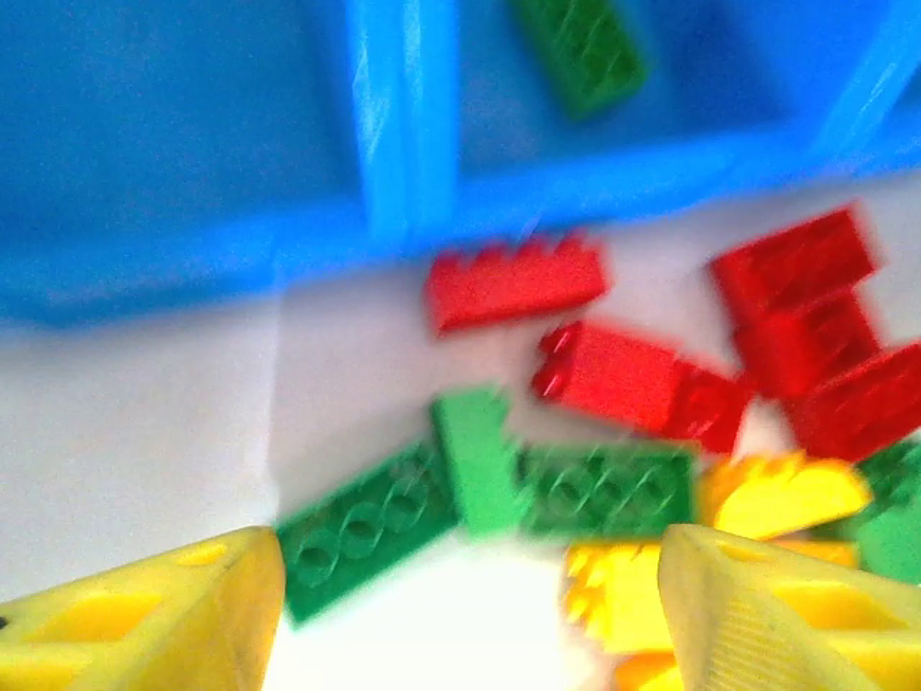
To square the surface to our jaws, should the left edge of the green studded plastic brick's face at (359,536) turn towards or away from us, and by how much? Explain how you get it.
Normal (right, down, forward): (0.18, -0.22, -0.96)
Line between the fingertips: (1.00, -0.02, -0.02)
Result: turn it 11° away from us
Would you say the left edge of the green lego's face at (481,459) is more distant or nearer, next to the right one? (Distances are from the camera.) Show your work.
Normal (right, down, forward): (0.17, -0.15, -0.97)
Result: nearer
